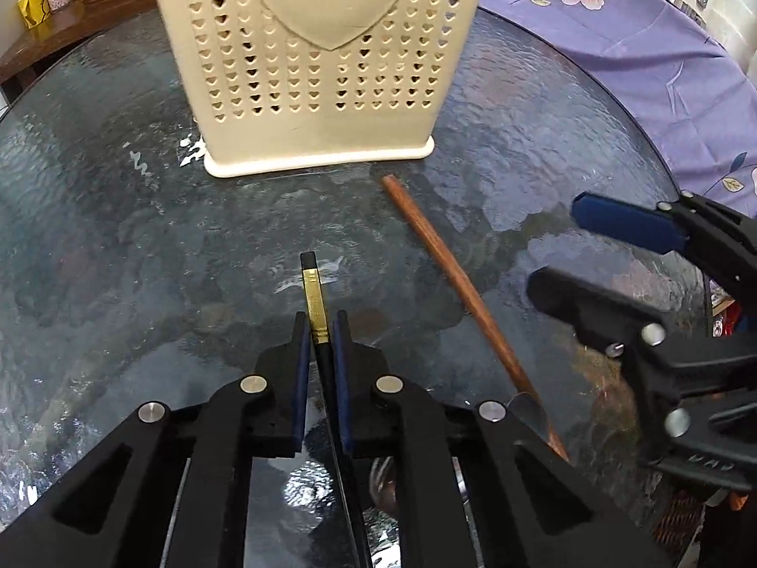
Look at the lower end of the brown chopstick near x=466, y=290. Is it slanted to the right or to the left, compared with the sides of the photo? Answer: Right.
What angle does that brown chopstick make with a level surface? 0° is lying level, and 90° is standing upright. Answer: 2 degrees.
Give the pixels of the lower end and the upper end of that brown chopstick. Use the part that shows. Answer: x=536, y=409 and x=385, y=175
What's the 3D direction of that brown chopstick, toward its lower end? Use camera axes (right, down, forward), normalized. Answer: x=0.50, y=0.83, z=-0.26
